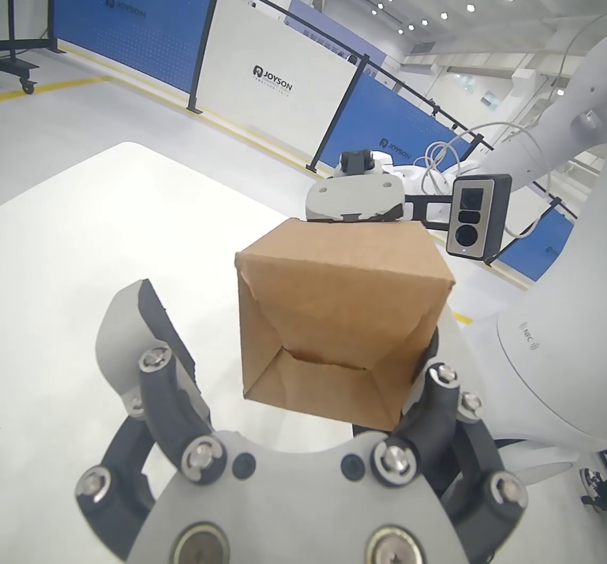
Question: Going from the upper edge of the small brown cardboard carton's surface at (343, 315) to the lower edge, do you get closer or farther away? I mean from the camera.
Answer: farther away

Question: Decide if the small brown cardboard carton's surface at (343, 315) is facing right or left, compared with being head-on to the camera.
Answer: left

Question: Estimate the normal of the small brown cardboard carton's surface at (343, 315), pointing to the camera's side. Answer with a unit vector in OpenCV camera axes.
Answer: x=-0.31, y=0.49, z=-0.81

